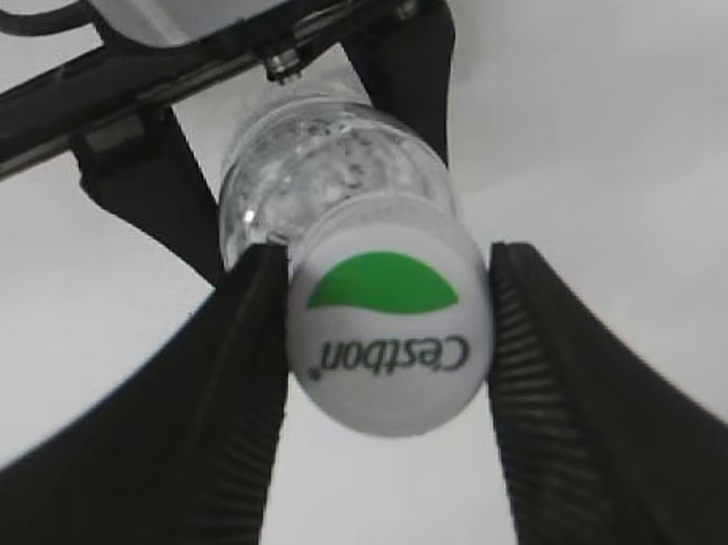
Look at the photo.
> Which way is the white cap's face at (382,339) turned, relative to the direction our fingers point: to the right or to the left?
To the left
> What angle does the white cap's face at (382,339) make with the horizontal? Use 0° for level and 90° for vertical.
12 degrees
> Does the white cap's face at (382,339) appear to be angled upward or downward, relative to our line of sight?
Downward
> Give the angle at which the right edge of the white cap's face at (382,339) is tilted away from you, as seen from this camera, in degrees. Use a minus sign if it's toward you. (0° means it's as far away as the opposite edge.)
-8
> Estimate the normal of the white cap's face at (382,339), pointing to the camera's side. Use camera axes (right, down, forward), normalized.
(-0.15, 0.27, -0.95)
